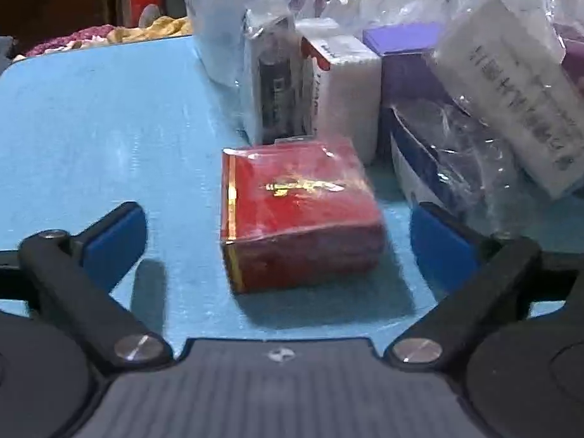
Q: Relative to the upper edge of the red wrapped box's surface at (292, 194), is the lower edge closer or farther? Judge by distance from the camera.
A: Closer.
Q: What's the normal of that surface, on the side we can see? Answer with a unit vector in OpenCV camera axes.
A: (-0.02, -0.72, -0.69)
